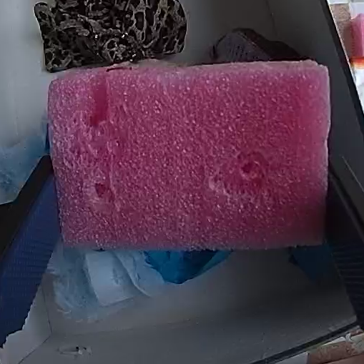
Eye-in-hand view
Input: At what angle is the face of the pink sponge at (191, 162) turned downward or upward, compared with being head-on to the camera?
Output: downward by 13 deg
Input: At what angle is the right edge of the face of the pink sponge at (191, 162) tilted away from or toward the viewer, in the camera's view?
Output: toward the viewer by 3 deg
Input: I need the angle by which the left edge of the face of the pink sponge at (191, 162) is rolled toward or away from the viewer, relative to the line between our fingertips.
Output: away from the viewer by 4 deg
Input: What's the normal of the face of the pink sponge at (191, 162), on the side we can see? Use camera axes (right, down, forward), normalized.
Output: (-0.08, 0.26, -0.96)
